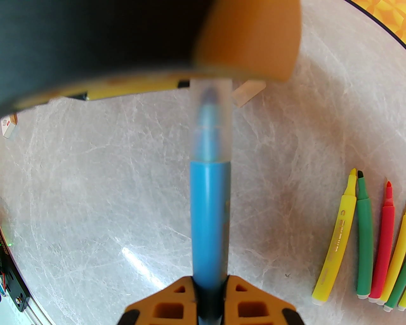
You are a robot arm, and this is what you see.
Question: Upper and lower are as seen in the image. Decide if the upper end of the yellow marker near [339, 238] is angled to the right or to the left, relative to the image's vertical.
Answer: right

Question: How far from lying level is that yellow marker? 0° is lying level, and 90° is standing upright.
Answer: 2°

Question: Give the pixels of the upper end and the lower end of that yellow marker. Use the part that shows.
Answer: [353, 168] and [315, 304]

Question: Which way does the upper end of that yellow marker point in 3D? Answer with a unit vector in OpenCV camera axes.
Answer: (0.32, -0.92, 0.23)

